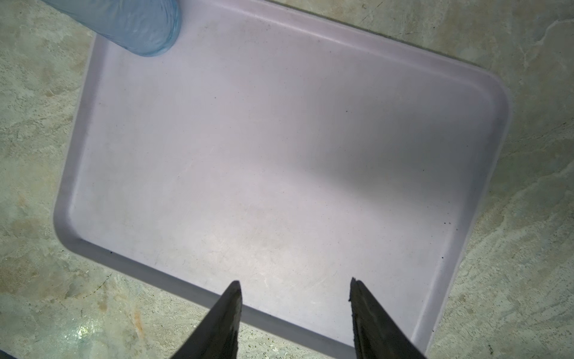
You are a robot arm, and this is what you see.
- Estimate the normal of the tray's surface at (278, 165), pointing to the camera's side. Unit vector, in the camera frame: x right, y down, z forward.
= [-0.10, 0.05, -0.99]
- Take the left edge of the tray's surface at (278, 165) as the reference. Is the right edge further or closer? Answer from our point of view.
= closer
